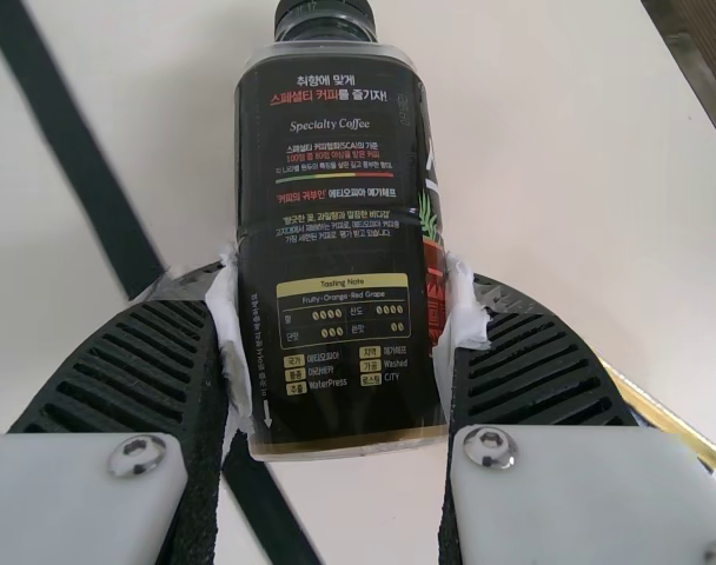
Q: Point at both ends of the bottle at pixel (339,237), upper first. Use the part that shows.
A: (334,0) and (345,455)
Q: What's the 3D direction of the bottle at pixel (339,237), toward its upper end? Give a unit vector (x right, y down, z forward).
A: (-0.03, -0.99, 0.16)
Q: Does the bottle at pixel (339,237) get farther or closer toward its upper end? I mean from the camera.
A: farther
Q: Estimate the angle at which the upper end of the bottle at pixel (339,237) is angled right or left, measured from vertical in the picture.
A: left by 1 degree
